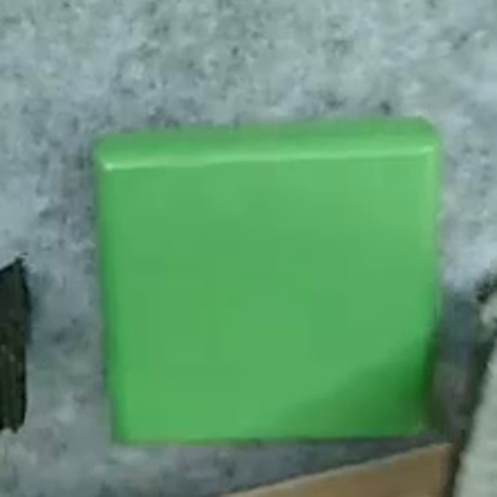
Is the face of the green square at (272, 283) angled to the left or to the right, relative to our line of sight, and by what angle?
Right by 7°
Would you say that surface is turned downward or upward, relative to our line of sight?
Down
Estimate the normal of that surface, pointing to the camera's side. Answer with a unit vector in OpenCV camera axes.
x=0.09, y=0.40, z=-0.91
